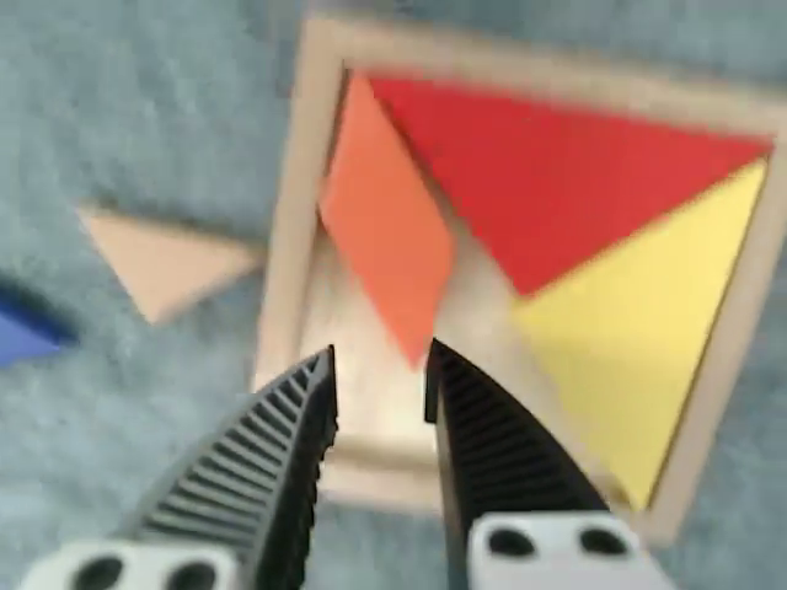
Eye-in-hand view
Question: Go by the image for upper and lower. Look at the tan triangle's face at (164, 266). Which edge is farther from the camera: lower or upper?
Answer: lower

